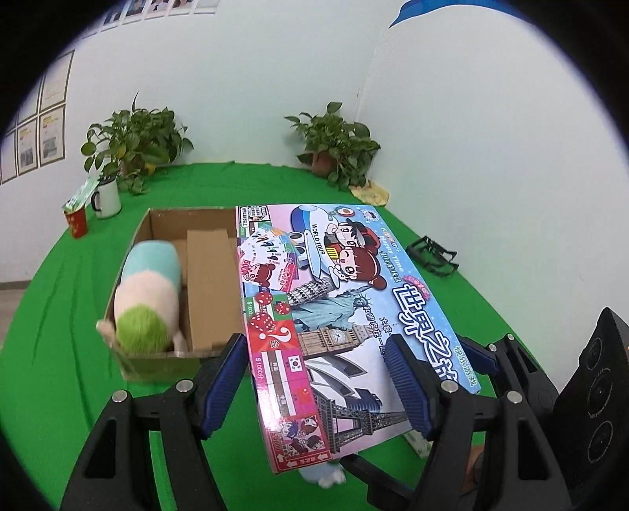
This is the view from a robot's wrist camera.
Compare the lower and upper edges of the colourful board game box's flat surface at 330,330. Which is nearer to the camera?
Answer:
the lower edge
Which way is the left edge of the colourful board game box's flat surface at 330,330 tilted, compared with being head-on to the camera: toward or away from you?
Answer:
toward me
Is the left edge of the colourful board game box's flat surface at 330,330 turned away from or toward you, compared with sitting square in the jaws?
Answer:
toward me
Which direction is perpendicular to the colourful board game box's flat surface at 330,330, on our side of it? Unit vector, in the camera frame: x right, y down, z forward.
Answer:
(0.17, -0.69, -0.71)
